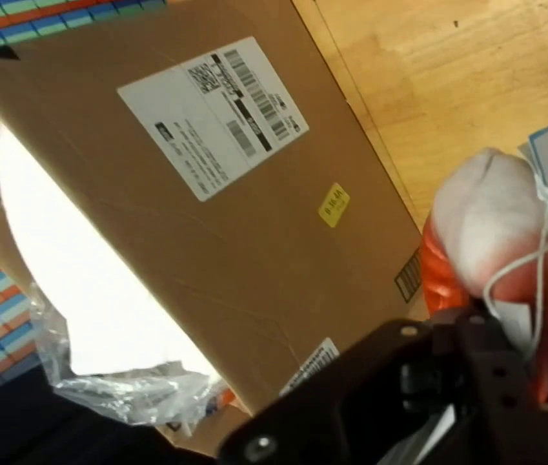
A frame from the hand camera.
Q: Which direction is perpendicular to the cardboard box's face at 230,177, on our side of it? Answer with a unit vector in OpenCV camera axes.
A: [0.58, -0.18, -0.79]
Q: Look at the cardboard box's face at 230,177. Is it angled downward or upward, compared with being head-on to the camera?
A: up
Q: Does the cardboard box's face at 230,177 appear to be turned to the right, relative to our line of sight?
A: yes
